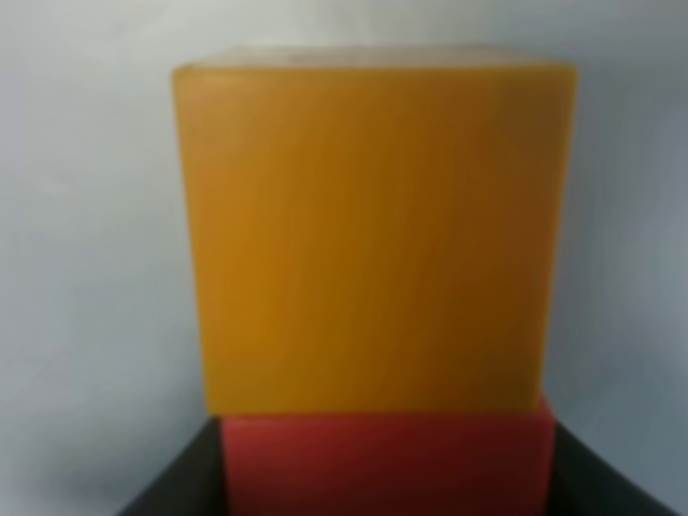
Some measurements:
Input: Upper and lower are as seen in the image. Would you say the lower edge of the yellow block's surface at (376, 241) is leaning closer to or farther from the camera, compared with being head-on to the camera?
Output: farther
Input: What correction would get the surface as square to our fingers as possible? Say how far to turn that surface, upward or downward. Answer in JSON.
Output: {"turn": "up", "degrees": 1}
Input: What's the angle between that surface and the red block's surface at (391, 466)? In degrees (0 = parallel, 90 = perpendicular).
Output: 2 degrees
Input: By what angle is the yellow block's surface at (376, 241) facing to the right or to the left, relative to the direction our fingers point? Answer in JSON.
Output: {"direction": "left", "degrees": 2}
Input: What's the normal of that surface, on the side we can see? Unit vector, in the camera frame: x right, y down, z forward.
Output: (-0.01, 0.39, -0.92)
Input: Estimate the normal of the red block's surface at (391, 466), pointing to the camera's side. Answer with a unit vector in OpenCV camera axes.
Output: (-0.01, 0.43, -0.90)
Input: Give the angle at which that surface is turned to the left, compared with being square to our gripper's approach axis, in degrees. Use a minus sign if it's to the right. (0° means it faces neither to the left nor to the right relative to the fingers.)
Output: 2
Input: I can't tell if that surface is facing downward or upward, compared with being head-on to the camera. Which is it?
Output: down
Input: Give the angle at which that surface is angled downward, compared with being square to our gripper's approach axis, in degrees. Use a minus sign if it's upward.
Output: 3
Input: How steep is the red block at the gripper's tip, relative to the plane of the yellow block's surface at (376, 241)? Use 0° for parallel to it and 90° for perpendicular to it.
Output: 0 degrees
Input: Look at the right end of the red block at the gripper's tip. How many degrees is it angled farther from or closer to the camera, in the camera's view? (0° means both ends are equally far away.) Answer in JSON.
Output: {"direction": "farther", "degrees": 3}
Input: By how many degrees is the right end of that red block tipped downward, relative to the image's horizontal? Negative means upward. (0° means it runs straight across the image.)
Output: 0
